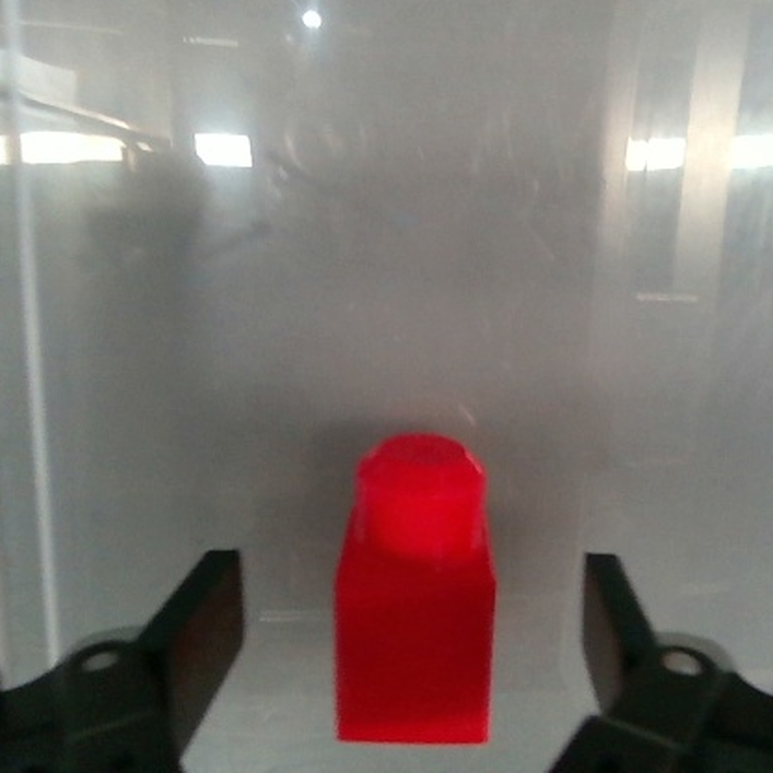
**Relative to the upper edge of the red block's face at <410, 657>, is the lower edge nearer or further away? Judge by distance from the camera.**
Further away.

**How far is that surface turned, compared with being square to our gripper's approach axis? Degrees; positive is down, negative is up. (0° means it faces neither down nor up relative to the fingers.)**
5

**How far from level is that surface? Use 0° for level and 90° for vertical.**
2 degrees.

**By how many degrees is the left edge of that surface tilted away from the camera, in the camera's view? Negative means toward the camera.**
2

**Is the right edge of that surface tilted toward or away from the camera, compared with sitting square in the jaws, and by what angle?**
Away by 1 degree.

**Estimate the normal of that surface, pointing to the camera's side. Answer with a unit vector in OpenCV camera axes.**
[-0.07, 0.24, -0.97]

